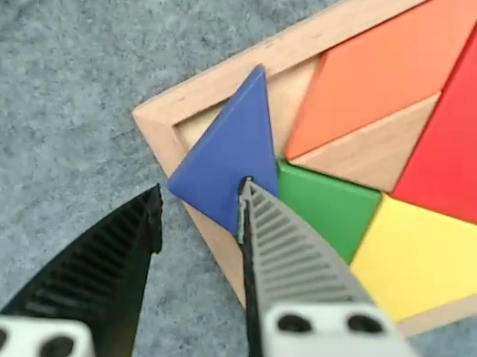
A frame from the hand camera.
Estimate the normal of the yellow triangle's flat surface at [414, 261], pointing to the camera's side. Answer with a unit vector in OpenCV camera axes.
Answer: [0.07, 0.43, -0.90]
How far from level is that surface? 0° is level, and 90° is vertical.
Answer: 1°.
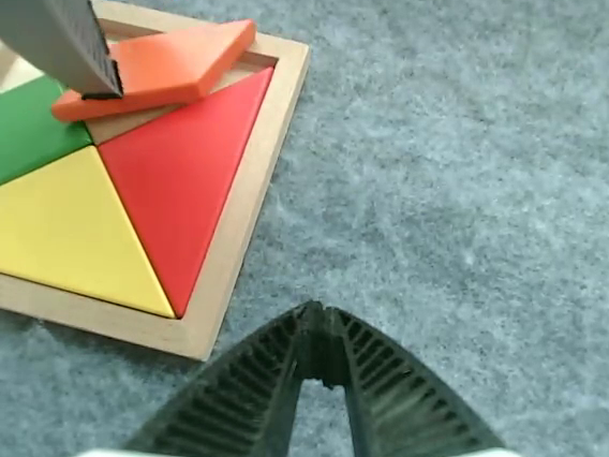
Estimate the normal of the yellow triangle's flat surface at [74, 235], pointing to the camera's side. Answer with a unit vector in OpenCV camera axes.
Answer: [-0.06, -0.33, -0.94]
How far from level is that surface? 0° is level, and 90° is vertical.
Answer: 2°.
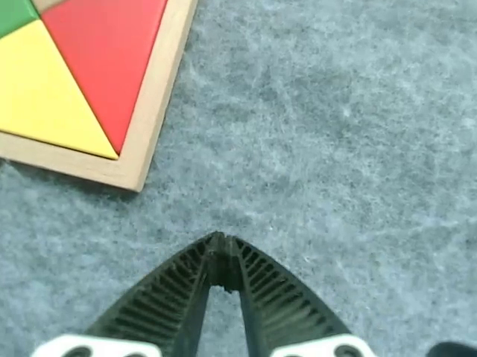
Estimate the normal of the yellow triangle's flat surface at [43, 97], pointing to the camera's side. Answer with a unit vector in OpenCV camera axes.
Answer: [0.00, -0.13, -0.99]
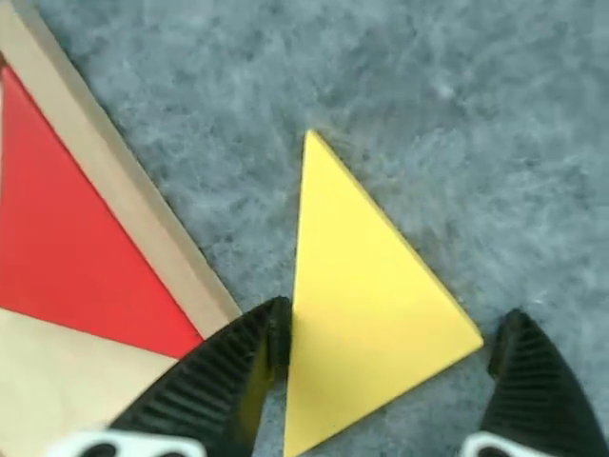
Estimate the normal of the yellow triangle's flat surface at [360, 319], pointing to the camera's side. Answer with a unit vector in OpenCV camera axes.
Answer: [-0.25, 0.25, -0.94]
